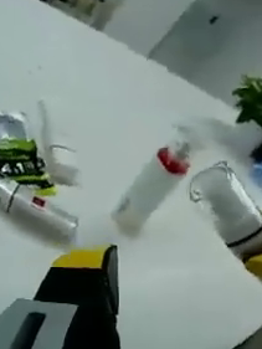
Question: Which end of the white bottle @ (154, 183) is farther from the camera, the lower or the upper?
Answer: the lower end

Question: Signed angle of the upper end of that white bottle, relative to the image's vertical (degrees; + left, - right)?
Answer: -39

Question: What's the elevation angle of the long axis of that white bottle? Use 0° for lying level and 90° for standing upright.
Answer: 87°

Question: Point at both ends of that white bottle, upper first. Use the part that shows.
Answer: (188, 141) and (120, 226)

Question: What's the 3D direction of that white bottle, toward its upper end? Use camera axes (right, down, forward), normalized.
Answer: x=0.52, y=-0.69, z=-0.50

